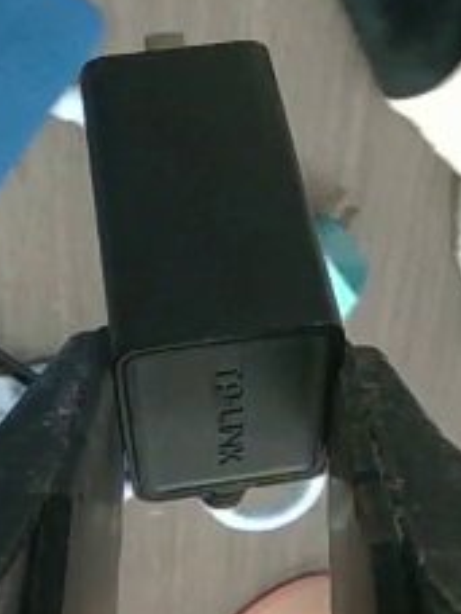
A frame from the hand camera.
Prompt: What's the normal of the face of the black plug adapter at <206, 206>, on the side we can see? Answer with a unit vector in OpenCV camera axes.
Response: [0.04, -0.60, -0.80]

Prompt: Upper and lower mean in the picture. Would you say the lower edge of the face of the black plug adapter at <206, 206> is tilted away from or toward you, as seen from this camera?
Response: toward

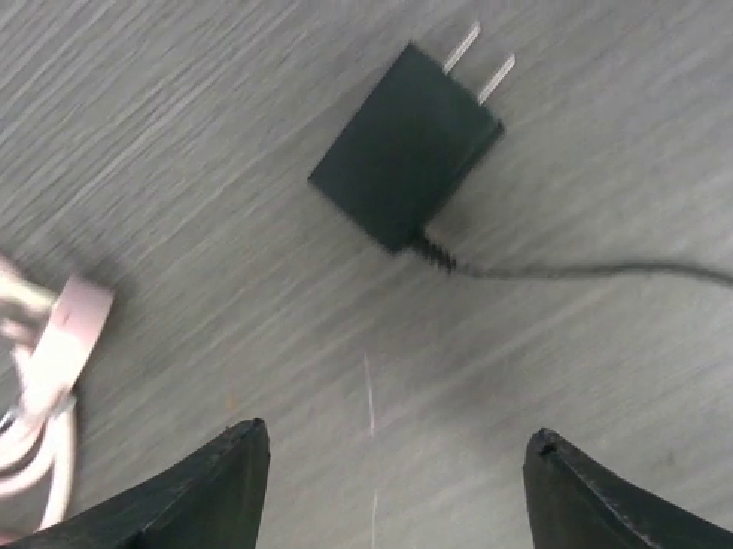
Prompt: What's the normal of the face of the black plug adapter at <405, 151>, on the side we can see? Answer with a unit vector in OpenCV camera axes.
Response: [-0.23, 0.13, -0.97]

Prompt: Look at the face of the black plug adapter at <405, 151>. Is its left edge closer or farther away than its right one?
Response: farther away

